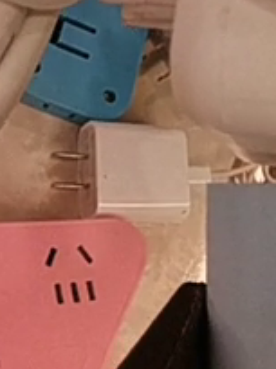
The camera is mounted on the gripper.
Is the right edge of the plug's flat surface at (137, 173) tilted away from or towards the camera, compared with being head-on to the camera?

Away from the camera

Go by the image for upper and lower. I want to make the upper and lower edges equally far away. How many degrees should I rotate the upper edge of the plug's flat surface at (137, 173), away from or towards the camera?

Turn it 10 deg towards the camera

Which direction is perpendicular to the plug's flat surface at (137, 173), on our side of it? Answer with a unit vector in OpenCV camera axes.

x=0.35, y=-0.15, z=-0.92

